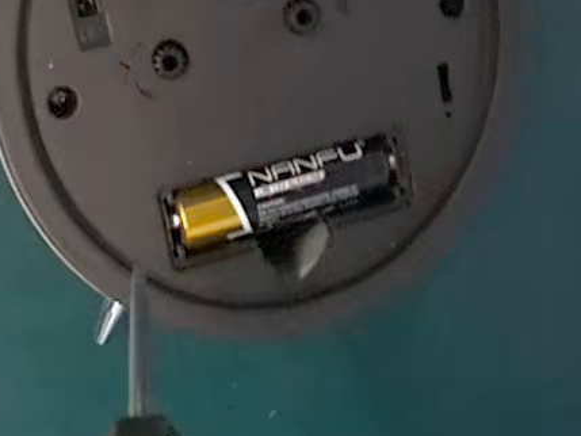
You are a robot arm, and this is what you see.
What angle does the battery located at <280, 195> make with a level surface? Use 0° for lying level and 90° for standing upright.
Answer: 1 degree
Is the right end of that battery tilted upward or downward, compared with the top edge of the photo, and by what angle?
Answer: 16 degrees upward
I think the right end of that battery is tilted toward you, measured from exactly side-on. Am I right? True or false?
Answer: false
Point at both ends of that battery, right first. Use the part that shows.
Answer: <401, 161> and <165, 228>
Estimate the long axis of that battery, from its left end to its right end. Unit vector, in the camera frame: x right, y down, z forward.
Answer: (0.92, -0.25, 0.32)
